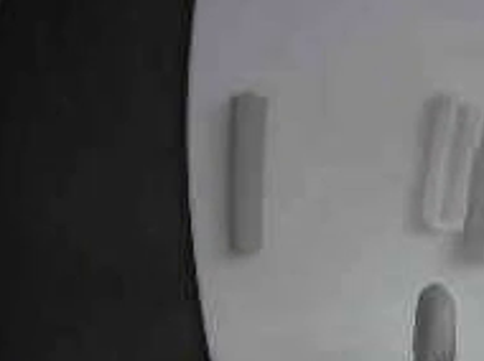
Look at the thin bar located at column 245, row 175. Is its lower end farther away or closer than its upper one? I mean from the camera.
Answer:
farther away
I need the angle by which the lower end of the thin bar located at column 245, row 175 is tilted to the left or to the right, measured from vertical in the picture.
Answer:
2° to the left
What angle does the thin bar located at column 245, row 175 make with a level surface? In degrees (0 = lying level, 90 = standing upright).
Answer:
0°
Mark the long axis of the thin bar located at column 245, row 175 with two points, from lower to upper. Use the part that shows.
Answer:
column 245, row 255 and column 250, row 92
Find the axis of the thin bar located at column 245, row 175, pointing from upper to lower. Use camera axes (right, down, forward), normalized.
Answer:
x=0.01, y=0.99, z=0.17
